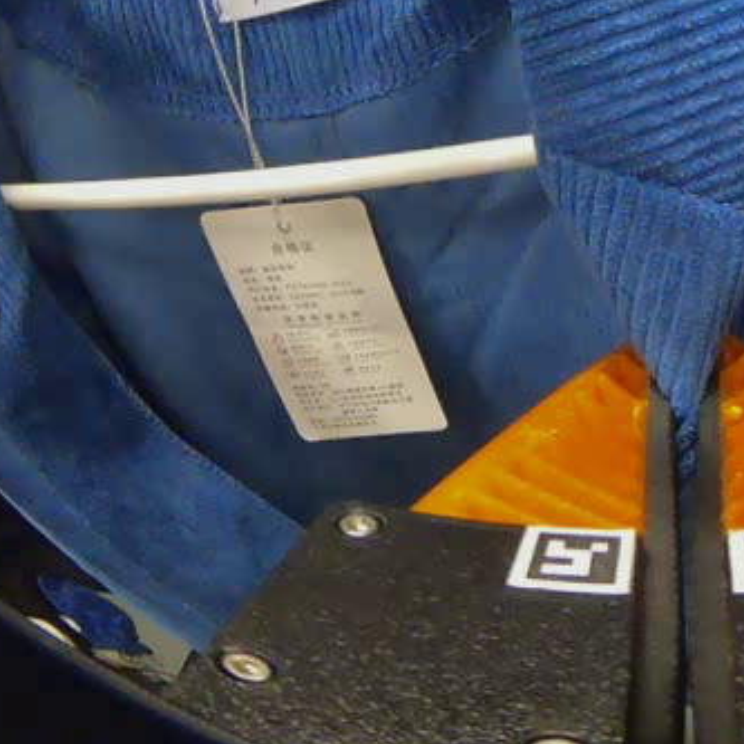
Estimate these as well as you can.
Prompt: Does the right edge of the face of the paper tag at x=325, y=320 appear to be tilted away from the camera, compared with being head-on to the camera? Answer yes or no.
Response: No.

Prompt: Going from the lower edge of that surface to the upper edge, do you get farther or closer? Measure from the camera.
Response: Closer.

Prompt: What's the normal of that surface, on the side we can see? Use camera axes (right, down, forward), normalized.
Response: [-0.14, 0.59, -0.79]

